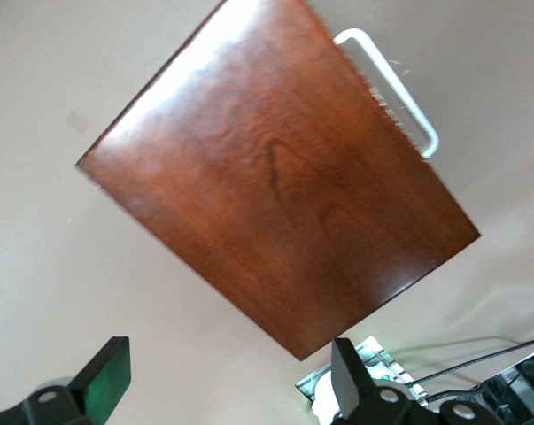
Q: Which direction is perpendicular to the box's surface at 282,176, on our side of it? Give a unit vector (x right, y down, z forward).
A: (0.03, 0.36, -0.93)
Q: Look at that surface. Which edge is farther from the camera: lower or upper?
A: lower
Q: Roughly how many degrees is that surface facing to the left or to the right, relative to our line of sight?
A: 4 degrees right
